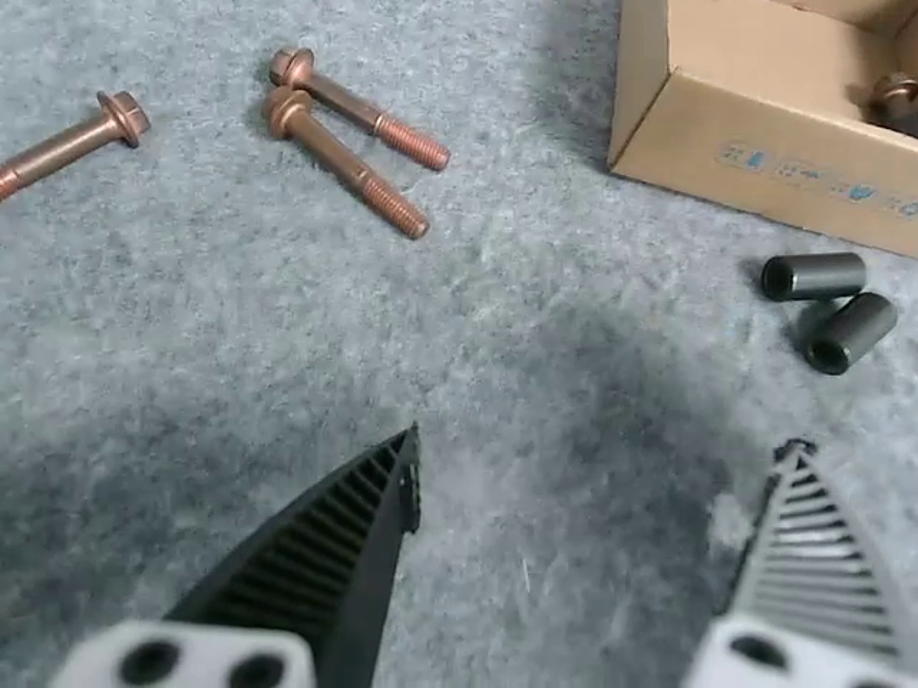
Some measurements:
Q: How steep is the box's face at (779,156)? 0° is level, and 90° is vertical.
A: 90 degrees
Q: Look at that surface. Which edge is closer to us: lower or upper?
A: Upper
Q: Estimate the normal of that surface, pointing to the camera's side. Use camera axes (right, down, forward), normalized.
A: [-0.18, 0.88, -0.44]
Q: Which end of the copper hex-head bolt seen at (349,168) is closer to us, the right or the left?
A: Right
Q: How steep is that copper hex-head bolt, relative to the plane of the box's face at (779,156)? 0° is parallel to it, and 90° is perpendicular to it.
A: 29 degrees
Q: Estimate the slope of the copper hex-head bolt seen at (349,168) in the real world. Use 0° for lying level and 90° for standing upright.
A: 4 degrees
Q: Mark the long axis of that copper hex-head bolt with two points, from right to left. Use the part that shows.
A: (423,234) and (268,96)
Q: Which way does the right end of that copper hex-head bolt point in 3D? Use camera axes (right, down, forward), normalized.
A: [0.74, 0.67, -0.09]
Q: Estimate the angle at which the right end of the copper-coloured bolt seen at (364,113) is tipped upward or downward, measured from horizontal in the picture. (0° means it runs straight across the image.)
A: 32 degrees down
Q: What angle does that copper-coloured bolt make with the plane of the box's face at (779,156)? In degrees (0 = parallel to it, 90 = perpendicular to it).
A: 18 degrees
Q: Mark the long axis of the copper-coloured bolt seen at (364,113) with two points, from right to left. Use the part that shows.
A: (446,165) and (274,56)
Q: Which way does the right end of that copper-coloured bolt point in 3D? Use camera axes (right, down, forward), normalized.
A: [0.85, 0.53, 0.01]
